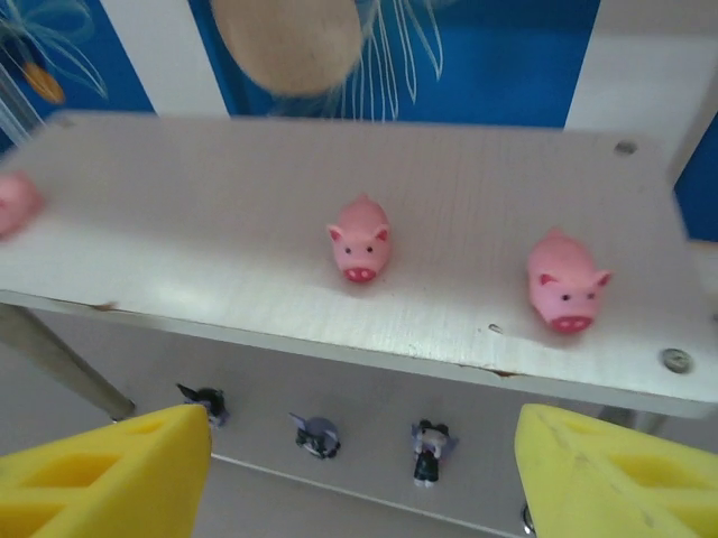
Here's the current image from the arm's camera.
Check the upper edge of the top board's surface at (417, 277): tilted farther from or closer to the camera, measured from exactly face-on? Farther
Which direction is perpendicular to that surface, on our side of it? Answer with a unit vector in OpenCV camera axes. (-0.10, -0.64, -0.76)
